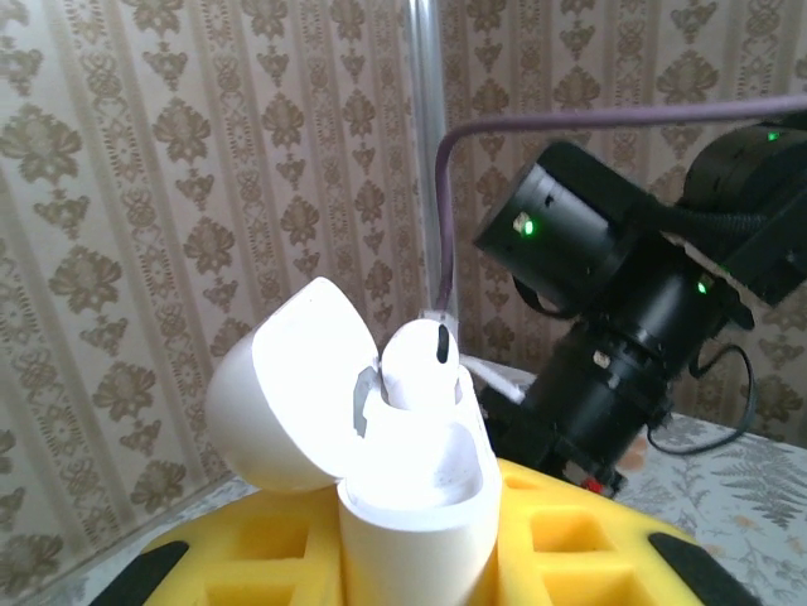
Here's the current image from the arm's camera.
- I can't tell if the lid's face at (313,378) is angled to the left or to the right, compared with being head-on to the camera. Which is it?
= right
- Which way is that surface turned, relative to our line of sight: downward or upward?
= up
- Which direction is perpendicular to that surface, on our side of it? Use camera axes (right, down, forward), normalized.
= [0.84, -0.52, -0.14]
